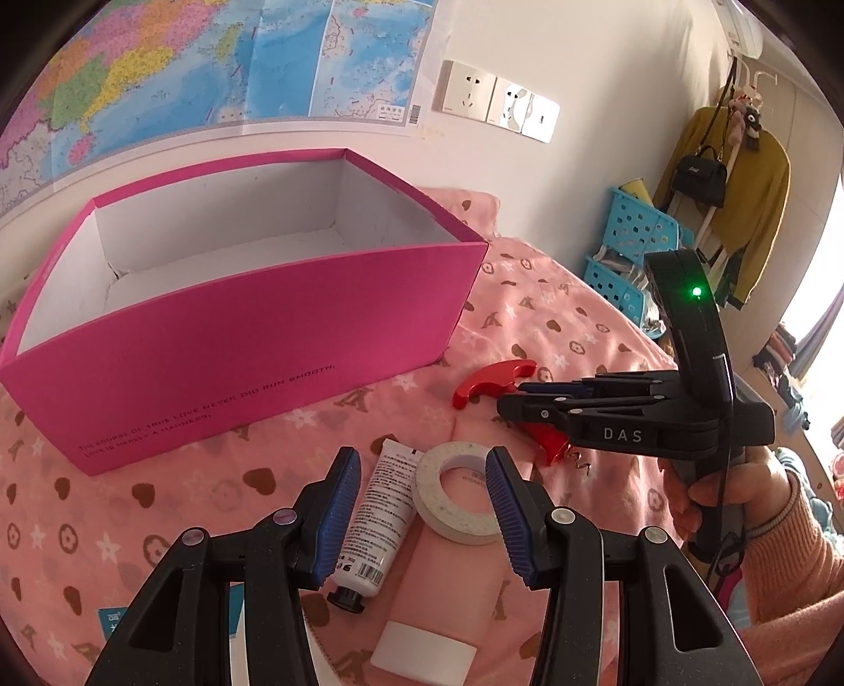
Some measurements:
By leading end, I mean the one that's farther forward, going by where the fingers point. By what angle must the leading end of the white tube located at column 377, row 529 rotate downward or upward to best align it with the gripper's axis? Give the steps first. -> Ends: upper column 406, row 445; lower column 349, row 611
Axis, lower to upper (right, down, forward): [0.21, -0.47, 0.86]
Fingers: [-0.01, -0.18, 0.98]
Result: turn it 19° down
